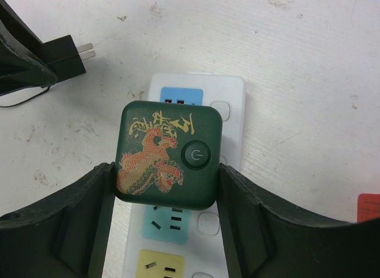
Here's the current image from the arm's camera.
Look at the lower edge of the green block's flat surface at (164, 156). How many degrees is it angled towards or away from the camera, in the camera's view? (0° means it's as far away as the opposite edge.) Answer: 5 degrees towards
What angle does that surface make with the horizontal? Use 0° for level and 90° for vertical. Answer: 12 degrees
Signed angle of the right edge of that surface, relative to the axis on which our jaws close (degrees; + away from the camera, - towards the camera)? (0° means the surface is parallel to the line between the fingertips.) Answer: -4
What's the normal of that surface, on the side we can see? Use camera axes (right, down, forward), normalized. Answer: x=0.01, y=-0.15, z=-0.99
